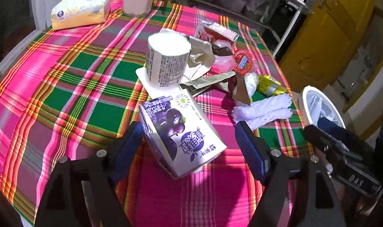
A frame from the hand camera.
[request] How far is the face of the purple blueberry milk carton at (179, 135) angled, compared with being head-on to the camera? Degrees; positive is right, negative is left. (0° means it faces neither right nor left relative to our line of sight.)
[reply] 10
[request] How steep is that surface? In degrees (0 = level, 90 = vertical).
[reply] 2°
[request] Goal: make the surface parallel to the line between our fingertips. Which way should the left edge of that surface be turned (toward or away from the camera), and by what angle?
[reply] turn it 12° away from the camera
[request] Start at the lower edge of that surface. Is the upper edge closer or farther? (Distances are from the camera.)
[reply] farther
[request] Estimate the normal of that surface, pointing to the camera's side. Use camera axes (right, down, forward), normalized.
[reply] (0.24, -0.49, -0.84)
